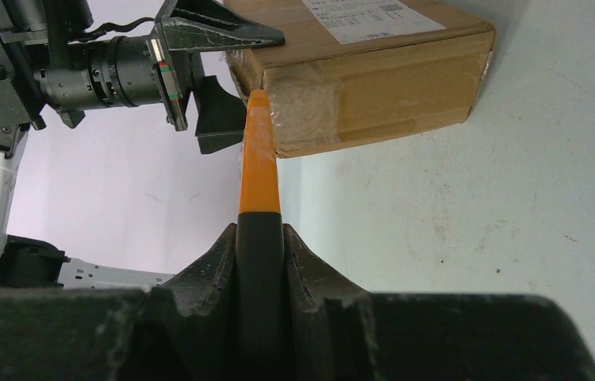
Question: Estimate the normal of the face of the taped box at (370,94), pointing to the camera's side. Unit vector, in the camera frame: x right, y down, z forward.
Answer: x=0.26, y=0.68, z=-0.69

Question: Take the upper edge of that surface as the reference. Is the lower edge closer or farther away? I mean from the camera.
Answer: farther away

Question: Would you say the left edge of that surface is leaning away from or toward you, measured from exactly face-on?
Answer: toward

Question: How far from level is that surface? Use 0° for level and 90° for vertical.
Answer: 89 degrees

